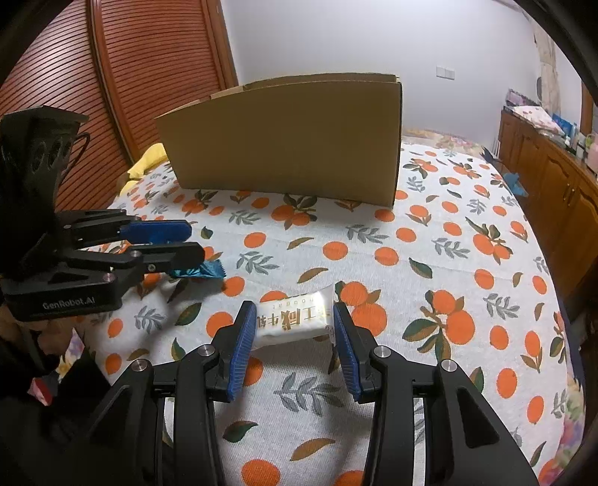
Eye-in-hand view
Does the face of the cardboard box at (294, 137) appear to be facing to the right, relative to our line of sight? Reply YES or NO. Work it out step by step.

Normal (right, down, forward): x=-0.36, y=0.71, z=-0.61
Result: NO

